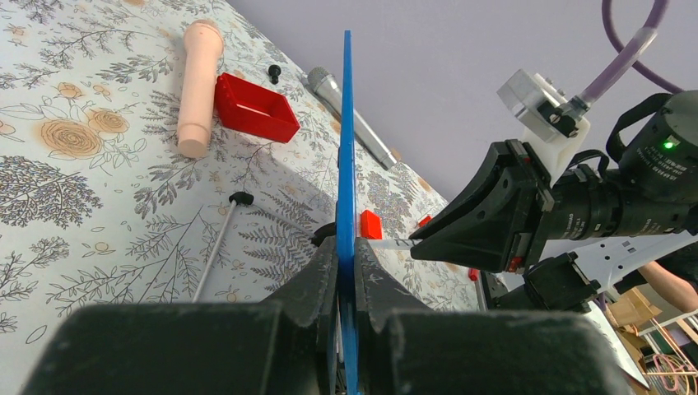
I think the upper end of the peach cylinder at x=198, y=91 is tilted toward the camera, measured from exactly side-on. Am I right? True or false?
false
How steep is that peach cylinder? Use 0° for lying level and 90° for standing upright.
3°
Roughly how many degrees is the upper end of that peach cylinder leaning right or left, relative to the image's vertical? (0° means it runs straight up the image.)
right by 6°
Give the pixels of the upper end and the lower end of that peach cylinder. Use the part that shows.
x=205, y=19 and x=191, y=157
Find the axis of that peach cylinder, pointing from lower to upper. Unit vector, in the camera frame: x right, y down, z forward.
x=-0.20, y=-0.77, z=0.60
